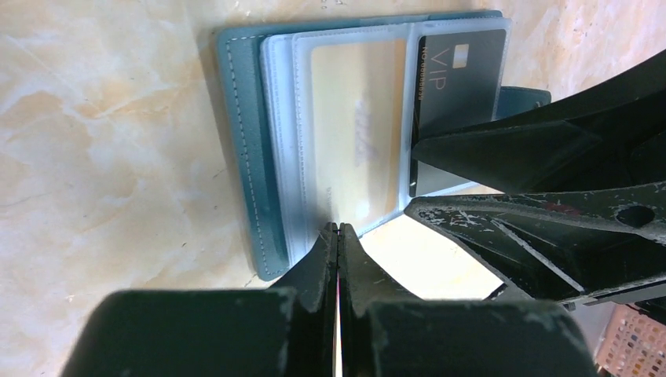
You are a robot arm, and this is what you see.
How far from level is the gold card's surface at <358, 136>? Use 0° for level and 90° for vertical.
3°
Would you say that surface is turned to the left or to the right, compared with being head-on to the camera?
right
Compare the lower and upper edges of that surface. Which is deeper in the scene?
lower
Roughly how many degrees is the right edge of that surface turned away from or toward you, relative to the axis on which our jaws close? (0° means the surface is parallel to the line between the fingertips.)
38° away
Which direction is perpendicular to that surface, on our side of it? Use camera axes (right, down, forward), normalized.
x=0.61, y=0.33, z=-0.72
